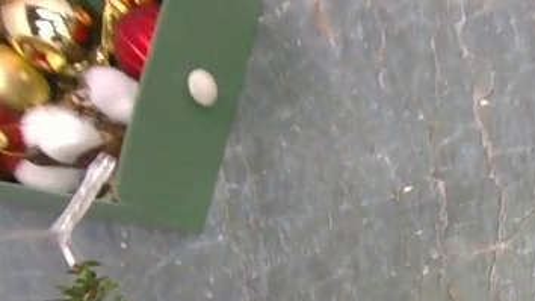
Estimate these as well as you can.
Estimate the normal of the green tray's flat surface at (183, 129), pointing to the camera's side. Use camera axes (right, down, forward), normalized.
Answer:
x=0.79, y=0.07, z=-0.60
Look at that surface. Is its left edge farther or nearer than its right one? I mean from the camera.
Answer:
nearer
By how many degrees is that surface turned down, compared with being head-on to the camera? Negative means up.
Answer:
4
